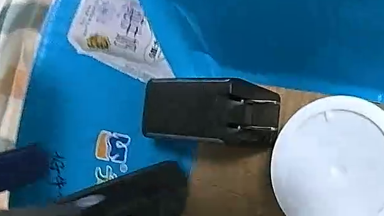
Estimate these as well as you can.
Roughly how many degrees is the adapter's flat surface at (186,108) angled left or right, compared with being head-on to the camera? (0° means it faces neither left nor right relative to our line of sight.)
36 deg left
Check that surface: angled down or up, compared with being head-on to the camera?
Up
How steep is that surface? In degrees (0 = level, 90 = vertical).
5 deg
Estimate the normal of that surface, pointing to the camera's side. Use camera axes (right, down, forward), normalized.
[-0.58, -0.11, -0.81]
